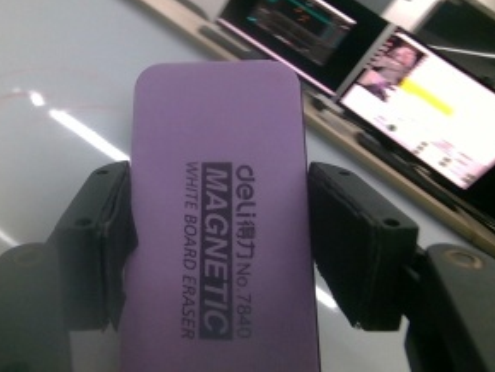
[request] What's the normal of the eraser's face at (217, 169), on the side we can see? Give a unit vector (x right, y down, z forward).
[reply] (0.15, -0.08, -0.98)
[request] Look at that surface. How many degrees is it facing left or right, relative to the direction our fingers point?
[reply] left by 1 degree
